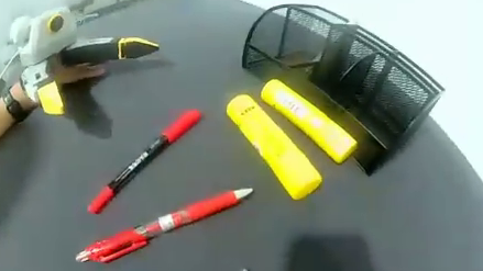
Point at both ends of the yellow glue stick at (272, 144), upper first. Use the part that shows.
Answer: (233, 98) and (309, 193)
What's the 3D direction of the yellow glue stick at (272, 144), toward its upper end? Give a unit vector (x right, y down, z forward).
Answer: [-0.49, -0.66, 0.57]
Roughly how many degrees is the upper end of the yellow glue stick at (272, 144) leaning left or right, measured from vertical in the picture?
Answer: 39 degrees left.
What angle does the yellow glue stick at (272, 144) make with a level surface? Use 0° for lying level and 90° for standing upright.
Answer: 0 degrees.
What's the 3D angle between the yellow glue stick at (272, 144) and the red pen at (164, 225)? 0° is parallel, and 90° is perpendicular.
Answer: 88 degrees.
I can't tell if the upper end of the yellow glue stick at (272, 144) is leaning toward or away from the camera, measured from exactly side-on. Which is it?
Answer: Away from the camera.
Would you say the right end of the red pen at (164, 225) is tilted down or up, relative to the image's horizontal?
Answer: Up.
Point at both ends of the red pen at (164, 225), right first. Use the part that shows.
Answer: (252, 188) and (78, 263)
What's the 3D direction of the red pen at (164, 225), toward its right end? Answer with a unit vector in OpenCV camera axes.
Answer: [0.88, -0.28, 0.38]
